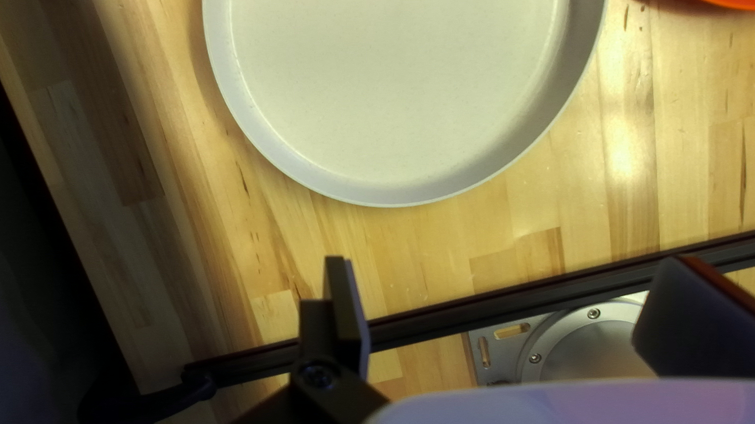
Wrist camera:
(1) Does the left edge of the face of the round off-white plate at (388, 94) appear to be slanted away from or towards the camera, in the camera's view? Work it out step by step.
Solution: Normal (right, down, forward): (0.14, 0.22, -0.96)
Result: Towards the camera.
